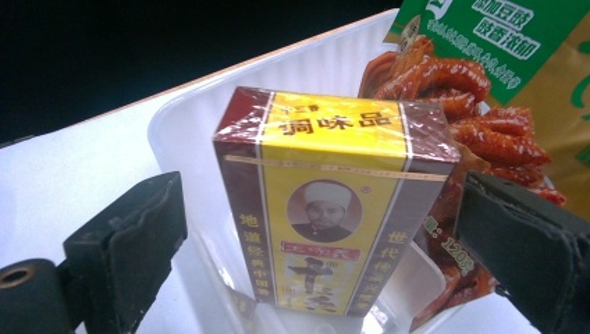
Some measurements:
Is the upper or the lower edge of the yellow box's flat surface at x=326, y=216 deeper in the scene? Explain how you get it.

Normal (right, down, forward): [-0.13, 0.74, -0.66]
Result: Lower

